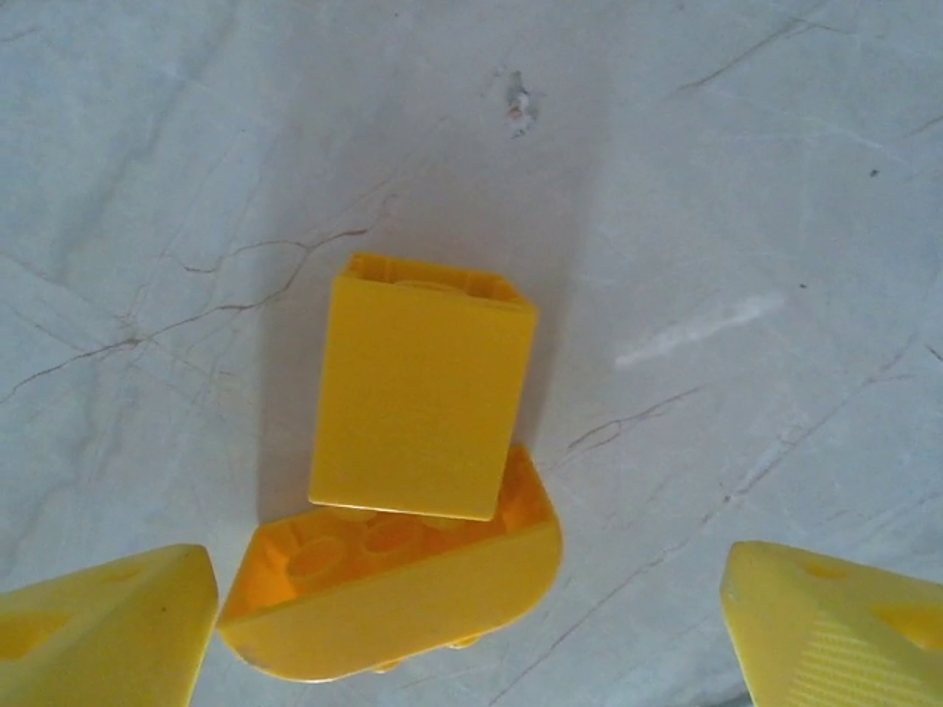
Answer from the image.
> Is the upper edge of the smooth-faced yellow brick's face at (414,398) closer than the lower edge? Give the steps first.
Normal (right, down, forward): (0.10, 0.29, -0.95)
Result: yes
